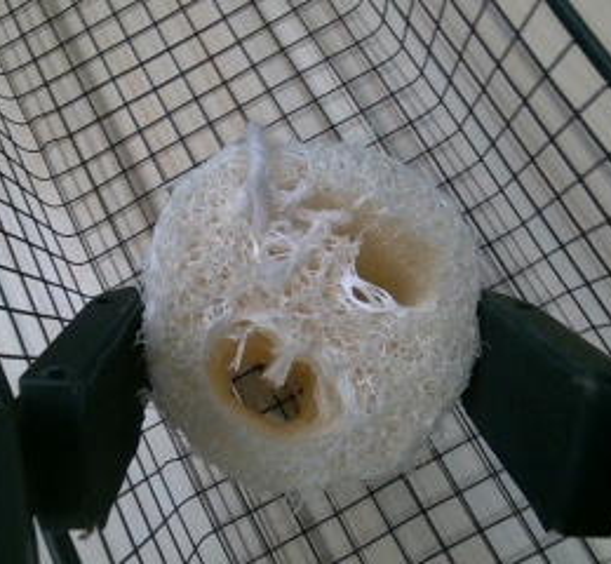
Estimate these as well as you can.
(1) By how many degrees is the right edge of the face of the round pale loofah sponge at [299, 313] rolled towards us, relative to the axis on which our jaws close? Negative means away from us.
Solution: -2
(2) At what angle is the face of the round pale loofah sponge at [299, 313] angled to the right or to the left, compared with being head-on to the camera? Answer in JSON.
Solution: {"direction": "right", "degrees": 8}
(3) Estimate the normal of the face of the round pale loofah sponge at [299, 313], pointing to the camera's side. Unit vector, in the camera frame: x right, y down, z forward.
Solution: (0.14, -0.02, -0.99)
